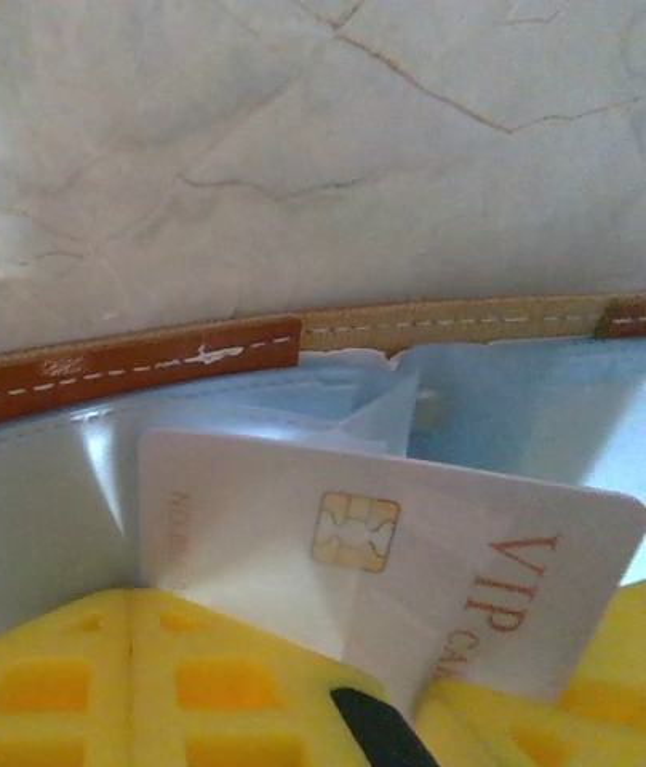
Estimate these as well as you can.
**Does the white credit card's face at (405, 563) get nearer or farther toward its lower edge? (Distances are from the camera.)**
Farther

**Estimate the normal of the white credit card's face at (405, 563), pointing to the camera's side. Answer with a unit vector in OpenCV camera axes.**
(-0.04, 0.44, -0.90)

